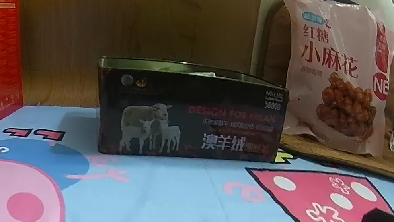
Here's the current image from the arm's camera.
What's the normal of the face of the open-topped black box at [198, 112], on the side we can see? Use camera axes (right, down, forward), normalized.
(0.31, 0.26, -0.91)
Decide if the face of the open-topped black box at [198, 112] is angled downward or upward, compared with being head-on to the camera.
downward
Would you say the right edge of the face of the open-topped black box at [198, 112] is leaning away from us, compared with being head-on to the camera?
yes
